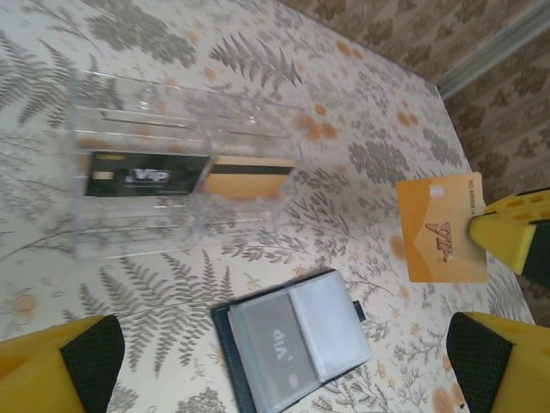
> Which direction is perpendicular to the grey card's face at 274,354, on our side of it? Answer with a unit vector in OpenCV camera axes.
[0.50, -0.40, -0.77]
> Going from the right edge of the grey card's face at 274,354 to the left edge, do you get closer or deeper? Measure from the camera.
closer
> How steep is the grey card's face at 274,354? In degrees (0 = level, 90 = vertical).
2°
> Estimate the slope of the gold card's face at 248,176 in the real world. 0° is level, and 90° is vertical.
80°
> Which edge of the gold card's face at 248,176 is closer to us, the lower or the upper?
upper
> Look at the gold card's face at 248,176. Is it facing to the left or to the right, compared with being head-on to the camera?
right
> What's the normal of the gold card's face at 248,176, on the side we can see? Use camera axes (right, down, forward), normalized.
[0.35, 0.83, -0.43]
